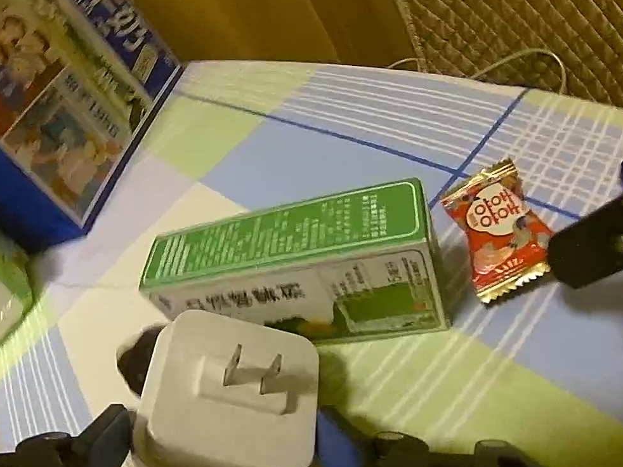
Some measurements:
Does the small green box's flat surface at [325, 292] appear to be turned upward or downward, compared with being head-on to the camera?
down
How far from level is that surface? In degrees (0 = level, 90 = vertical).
88 degrees
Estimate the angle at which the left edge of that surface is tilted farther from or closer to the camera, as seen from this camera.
7 degrees farther
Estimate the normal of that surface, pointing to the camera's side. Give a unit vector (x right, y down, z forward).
[-0.08, 0.69, -0.72]
